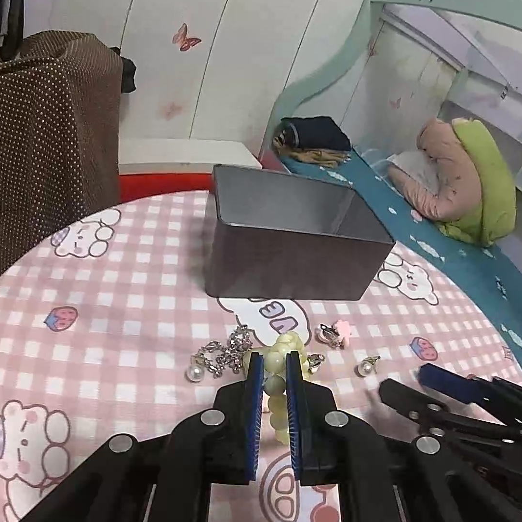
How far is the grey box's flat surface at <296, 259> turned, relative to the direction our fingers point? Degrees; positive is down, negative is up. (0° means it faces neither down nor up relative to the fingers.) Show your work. Normal (right, down, forward): (0.16, 0.67, -0.72)
Fingers: (0.04, -0.18, 0.98)
Result: 33
